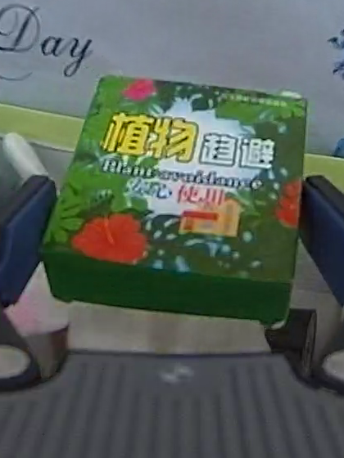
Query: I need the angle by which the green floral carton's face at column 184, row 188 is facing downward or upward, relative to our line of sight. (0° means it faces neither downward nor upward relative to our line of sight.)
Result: 32° upward
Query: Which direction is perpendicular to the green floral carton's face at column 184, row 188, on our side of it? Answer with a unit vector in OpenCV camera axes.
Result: [-0.05, -0.47, -0.88]
